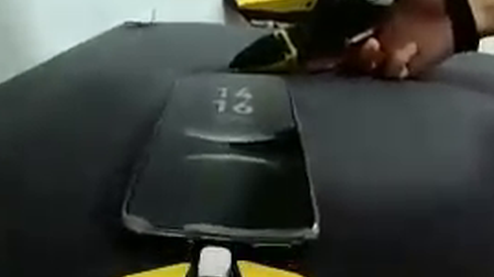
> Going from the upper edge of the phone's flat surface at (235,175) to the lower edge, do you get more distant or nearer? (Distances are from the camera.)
nearer
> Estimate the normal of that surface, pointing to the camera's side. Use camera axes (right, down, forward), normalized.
x=0.04, y=-0.85, z=-0.52
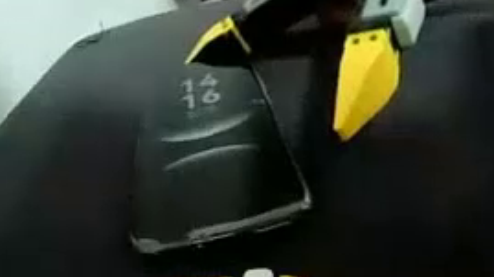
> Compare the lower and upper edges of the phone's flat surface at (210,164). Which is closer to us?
lower
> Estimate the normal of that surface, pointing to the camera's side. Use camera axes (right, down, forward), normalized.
x=-0.21, y=-0.79, z=-0.58
